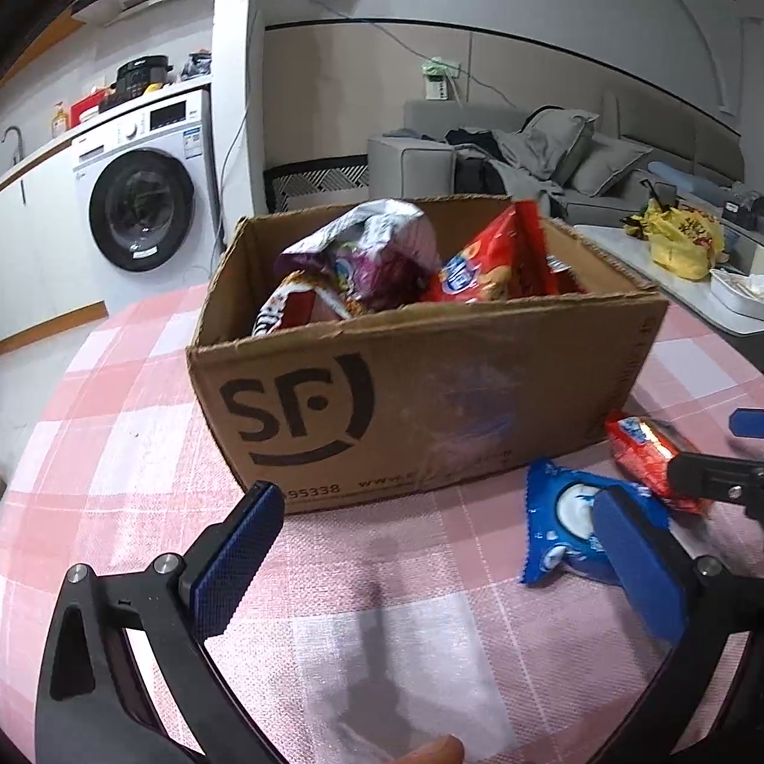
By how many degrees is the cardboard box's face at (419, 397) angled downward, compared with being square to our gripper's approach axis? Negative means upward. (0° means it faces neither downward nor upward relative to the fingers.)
24

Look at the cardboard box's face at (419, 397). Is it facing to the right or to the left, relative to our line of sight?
Right

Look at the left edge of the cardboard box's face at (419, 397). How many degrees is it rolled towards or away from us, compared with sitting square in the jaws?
Towards by 16 degrees

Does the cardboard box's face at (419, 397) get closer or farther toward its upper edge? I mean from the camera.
Closer

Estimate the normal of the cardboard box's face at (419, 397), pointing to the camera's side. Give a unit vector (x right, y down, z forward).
[0.17, 0.61, -0.77]

